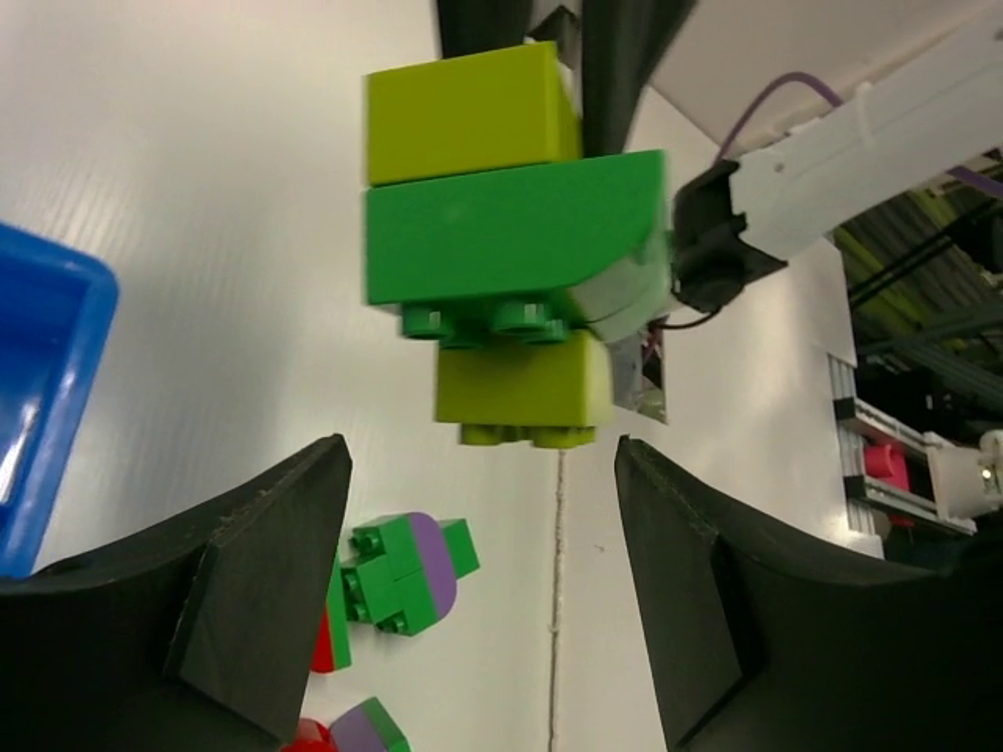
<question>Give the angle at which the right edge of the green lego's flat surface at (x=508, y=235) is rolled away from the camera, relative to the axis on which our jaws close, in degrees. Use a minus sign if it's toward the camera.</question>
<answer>-17</answer>
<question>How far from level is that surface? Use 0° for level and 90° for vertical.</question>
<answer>58 degrees.</answer>
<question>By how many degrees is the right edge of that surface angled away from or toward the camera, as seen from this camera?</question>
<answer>Toward the camera by 17 degrees.</answer>
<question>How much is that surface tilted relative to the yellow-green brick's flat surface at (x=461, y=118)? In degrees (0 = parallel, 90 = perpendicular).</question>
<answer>1 degree.</answer>
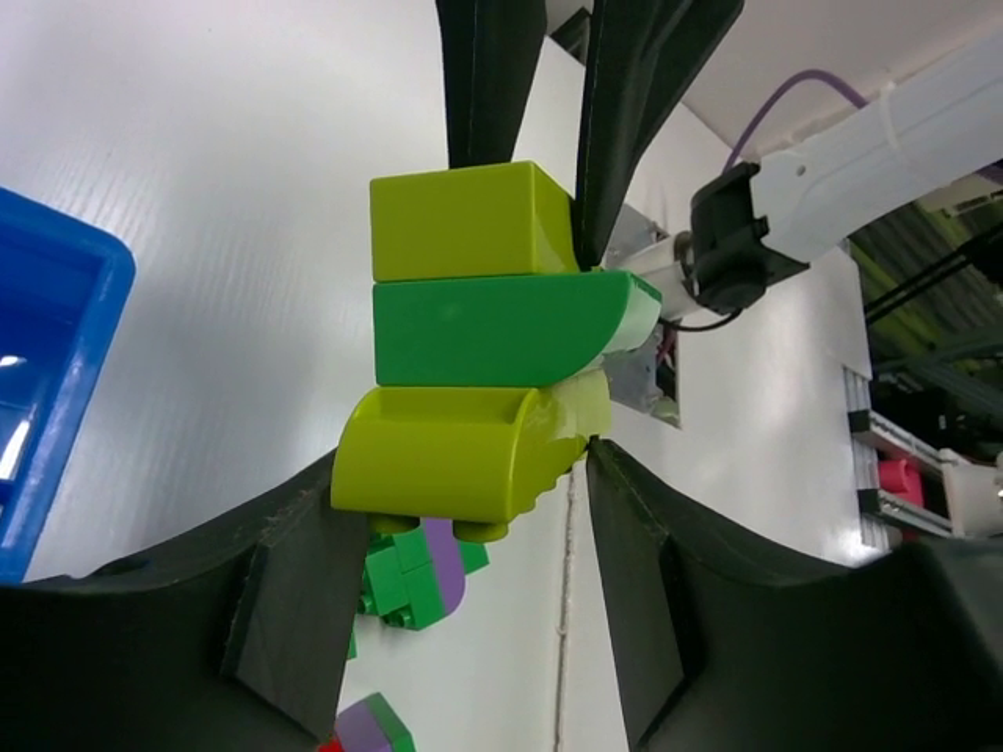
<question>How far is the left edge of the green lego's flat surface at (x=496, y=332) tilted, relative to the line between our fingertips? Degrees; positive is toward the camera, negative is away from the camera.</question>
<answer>-16</answer>
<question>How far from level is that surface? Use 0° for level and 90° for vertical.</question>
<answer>59 degrees.</answer>
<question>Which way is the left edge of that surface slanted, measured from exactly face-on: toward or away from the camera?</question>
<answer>Away from the camera.</answer>
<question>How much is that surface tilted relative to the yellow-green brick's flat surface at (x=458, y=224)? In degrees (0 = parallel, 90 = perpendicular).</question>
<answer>1 degree.</answer>
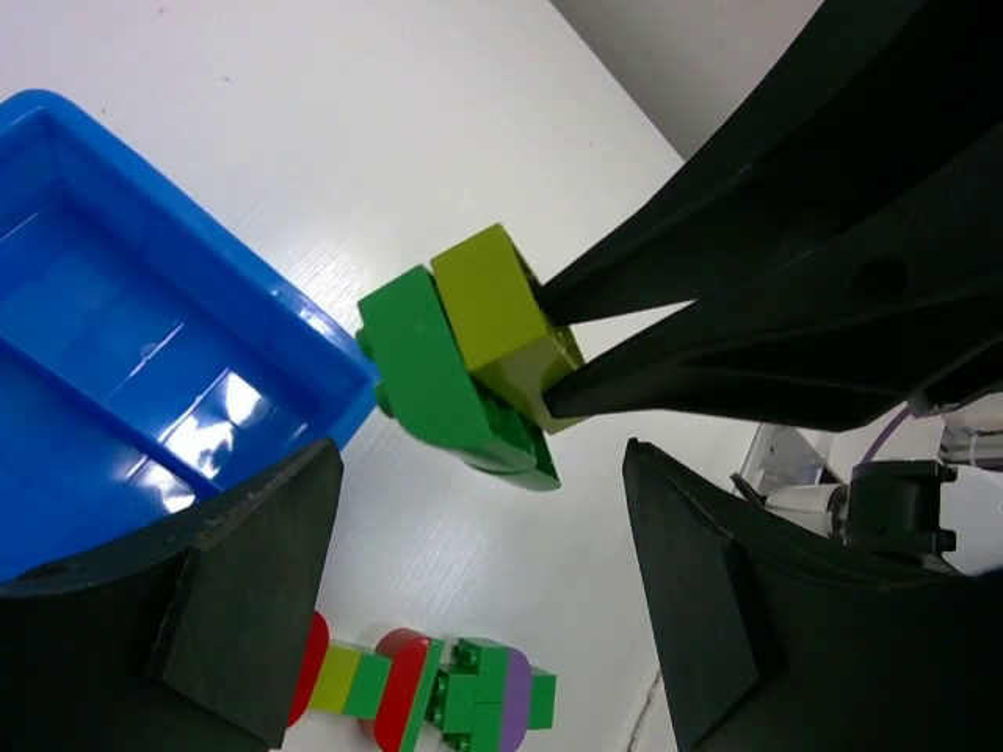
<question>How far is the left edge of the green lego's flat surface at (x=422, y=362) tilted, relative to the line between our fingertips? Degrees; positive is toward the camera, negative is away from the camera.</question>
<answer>-19</answer>
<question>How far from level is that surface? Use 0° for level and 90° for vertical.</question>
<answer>51 degrees.</answer>
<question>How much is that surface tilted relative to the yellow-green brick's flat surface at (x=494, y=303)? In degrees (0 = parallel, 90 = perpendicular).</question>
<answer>2 degrees.</answer>
